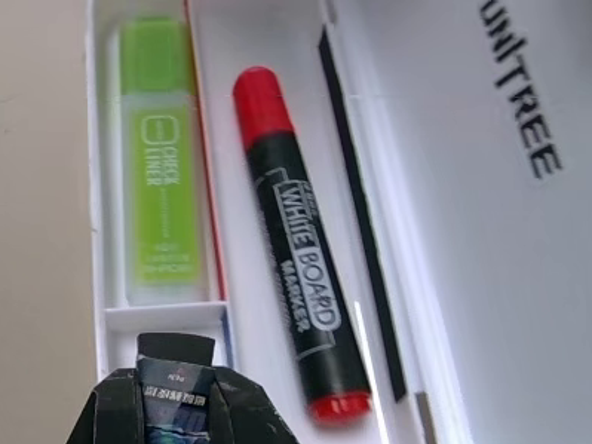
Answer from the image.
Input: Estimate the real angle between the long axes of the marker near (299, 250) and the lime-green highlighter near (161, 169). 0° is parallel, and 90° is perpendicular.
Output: 6°
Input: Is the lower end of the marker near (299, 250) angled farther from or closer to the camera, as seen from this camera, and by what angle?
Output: 30° closer to the camera
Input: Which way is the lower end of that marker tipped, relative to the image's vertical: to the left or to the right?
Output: to the right
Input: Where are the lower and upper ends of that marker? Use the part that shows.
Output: (343, 424) and (252, 67)
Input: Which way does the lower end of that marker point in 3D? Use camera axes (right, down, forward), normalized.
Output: (0.23, 0.83, -0.50)
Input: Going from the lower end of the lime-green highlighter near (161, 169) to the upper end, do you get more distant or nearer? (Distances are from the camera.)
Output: more distant
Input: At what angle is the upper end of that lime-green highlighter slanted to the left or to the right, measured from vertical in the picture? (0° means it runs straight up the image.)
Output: 2° to the left
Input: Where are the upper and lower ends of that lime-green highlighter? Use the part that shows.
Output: (156, 18) and (165, 303)
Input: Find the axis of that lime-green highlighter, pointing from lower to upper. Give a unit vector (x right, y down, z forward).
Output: (-0.12, -0.85, 0.51)
